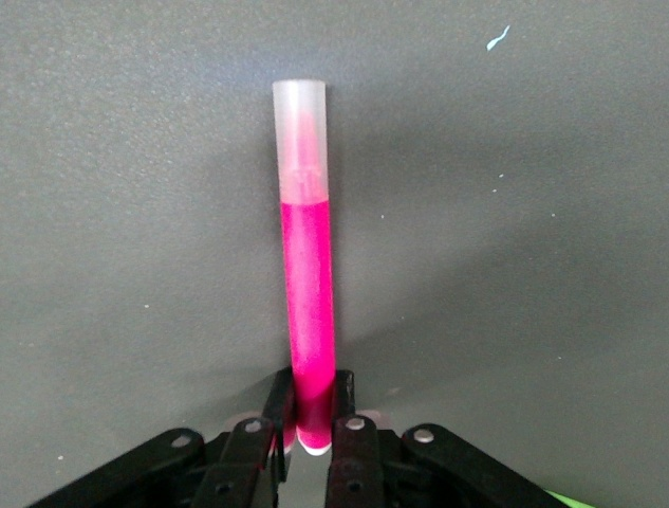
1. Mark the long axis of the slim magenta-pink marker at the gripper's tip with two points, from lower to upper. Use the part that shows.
<317, 454> and <299, 80>
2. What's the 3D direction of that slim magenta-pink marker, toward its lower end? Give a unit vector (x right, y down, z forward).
[0.03, 0.96, 0.27]
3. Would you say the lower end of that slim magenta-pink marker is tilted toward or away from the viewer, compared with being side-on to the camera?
away
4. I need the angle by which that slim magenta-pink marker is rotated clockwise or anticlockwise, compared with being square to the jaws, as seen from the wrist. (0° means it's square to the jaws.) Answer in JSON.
{"direction": "none", "degrees": 0}
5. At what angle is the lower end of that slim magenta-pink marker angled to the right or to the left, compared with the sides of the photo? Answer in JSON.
{"direction": "right", "degrees": 3}
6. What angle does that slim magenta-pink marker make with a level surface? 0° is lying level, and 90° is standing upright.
2 degrees
